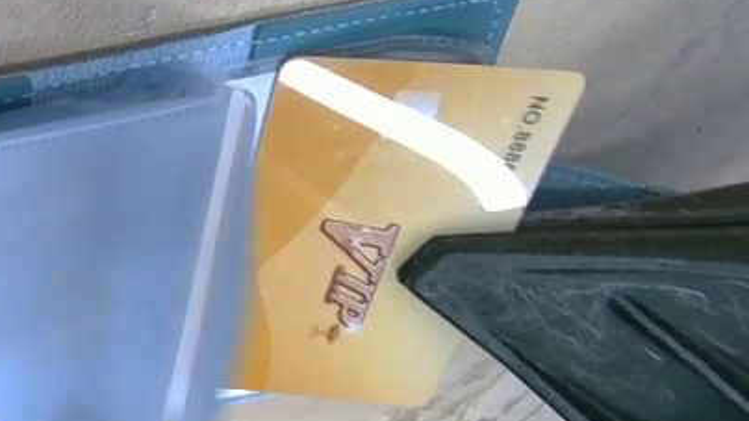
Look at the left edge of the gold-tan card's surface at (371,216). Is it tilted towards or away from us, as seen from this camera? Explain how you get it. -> Normal (right, down, forward): (0.33, 0.50, -0.80)
Result: Towards us
